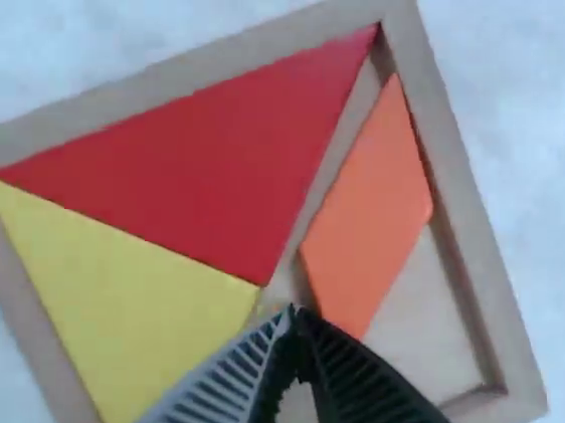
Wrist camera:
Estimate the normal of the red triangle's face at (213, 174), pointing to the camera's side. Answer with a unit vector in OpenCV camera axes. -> (0.00, 0.02, -1.00)
